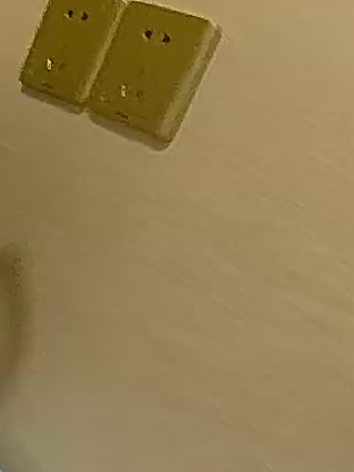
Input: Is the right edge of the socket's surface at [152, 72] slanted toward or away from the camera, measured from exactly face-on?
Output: toward
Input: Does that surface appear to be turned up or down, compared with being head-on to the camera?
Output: up
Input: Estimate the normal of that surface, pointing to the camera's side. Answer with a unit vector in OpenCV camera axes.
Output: x=-0.66, y=-0.21, z=-0.73
